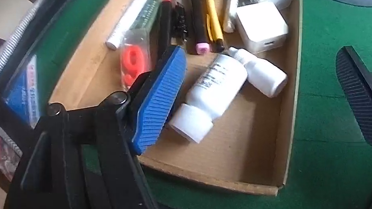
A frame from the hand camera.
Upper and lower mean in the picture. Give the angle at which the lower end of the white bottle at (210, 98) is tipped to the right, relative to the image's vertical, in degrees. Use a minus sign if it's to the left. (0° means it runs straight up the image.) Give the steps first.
Ends: lower (182, 136); upper (237, 60)
Result: -36
